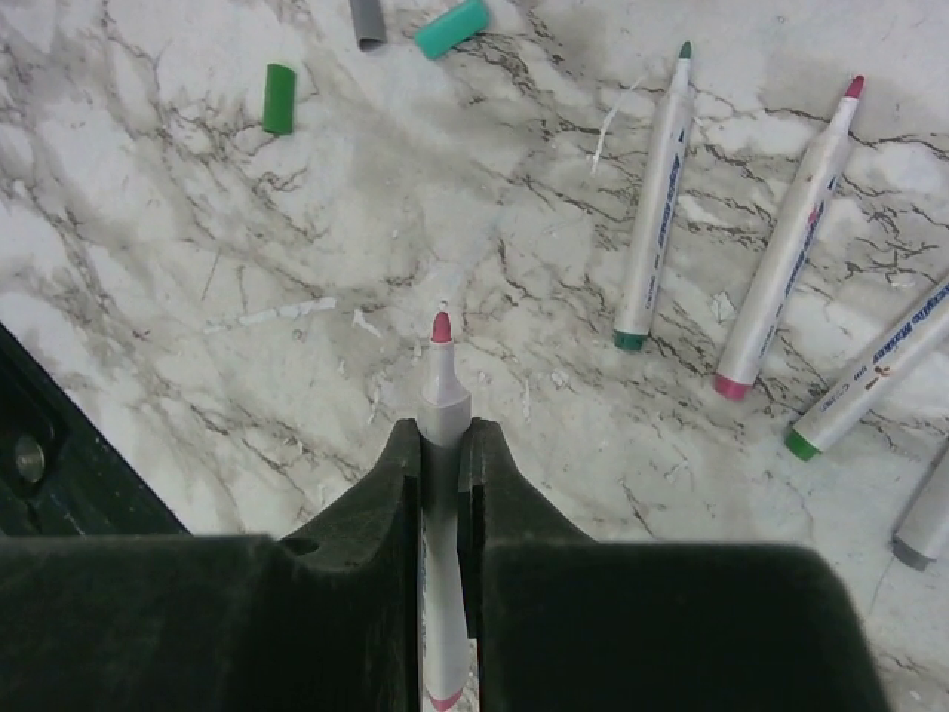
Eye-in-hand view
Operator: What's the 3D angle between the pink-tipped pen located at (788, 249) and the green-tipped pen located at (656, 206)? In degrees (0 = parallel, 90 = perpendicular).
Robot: 8 degrees
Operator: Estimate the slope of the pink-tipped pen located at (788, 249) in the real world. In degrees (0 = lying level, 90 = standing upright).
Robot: 0 degrees
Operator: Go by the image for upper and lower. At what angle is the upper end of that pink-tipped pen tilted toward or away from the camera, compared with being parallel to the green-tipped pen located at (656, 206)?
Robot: 1 degree toward the camera
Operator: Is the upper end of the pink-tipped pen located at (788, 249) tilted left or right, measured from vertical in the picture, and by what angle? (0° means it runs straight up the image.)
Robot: 22 degrees right
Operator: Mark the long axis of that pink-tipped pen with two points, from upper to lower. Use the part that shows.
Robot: (859, 75) and (727, 397)
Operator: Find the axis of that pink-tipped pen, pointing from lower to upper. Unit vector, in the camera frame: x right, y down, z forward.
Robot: [0.28, -0.93, -0.23]
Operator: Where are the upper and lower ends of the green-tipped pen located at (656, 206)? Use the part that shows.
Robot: (688, 42) and (626, 349)
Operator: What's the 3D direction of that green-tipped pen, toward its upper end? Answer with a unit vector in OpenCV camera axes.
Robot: [0.16, -0.97, -0.15]
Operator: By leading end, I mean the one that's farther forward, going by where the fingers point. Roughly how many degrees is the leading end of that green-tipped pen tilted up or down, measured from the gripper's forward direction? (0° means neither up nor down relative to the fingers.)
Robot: 49 degrees up
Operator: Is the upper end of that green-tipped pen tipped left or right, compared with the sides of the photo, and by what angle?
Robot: 11 degrees right
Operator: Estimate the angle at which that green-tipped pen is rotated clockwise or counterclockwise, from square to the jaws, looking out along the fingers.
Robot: 13 degrees clockwise
